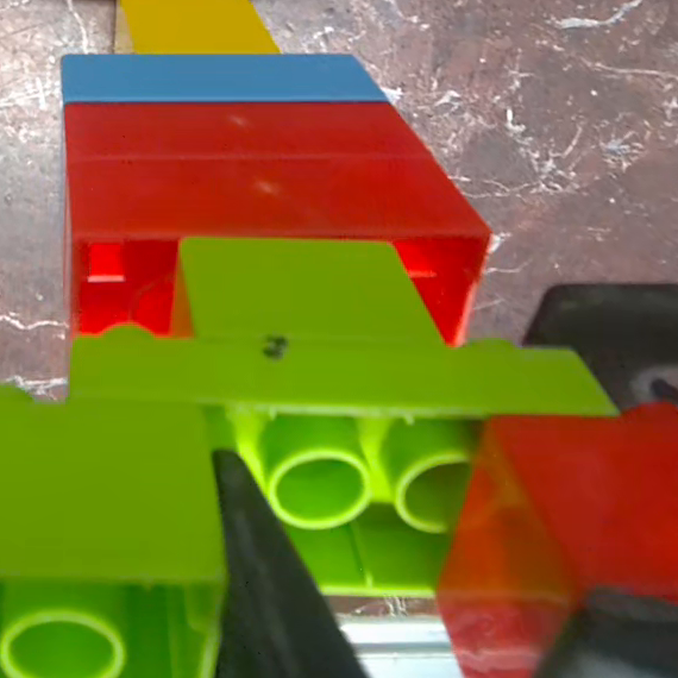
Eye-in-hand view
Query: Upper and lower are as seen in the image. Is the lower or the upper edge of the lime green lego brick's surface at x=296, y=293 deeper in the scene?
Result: The upper edge
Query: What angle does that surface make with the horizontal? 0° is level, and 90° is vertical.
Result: 90 deg
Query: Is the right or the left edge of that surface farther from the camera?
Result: The right edge
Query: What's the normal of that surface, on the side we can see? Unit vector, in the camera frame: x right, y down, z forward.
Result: x=0.19, y=-0.73, z=-0.66
